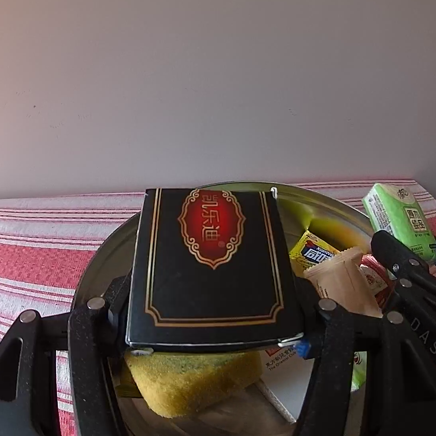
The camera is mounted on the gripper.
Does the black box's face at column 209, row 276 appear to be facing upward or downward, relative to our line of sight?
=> up
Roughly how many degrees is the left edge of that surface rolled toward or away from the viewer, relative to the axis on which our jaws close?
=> 2° toward
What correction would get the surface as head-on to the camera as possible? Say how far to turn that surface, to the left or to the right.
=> turn it 4° left
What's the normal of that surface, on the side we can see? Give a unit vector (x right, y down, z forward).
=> (0.09, -0.55, -0.83)
